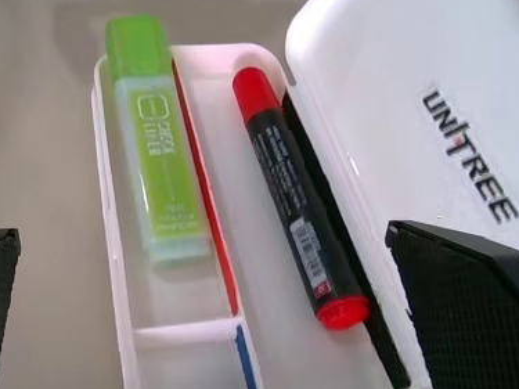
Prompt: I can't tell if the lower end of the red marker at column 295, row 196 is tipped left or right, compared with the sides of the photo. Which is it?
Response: Right.

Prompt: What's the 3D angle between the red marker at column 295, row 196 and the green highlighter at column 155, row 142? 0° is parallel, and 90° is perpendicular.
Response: 8 deg.

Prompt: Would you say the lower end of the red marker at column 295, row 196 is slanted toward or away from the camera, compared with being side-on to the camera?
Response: Toward.

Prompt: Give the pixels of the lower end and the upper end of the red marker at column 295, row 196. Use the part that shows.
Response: column 345, row 328 and column 246, row 68

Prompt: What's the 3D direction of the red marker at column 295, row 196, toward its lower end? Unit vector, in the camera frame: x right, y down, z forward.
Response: (0.27, 0.81, -0.51)

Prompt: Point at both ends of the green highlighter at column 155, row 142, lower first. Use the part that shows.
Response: column 179, row 263 and column 130, row 16

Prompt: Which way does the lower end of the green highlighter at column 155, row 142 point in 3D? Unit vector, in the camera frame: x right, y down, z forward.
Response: (0.25, 0.88, -0.39)

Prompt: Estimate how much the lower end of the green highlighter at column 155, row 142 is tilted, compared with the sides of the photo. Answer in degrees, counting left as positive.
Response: -11

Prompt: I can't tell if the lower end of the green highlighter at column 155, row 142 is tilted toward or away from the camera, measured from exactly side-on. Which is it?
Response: Toward.

